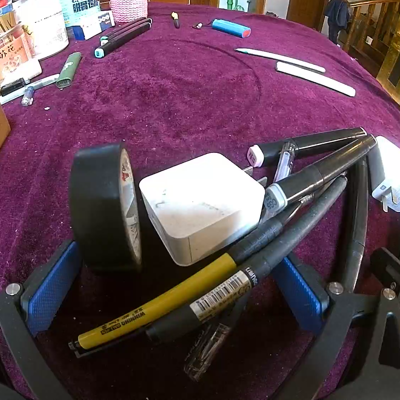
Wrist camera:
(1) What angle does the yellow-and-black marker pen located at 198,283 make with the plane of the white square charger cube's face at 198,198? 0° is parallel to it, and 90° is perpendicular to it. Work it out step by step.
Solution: Ends: right 307,194; left 74,347
Axis, left to right (right, down, forward): (0.81, -0.53, 0.24)
Other normal: (-0.03, -0.68, -0.73)
Result: 10 degrees
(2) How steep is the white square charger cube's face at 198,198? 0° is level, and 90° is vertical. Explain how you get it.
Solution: Normal (right, down, forward): (-0.03, -0.68, -0.73)
Up: (0.10, -0.49, -0.87)
Result: 15 degrees
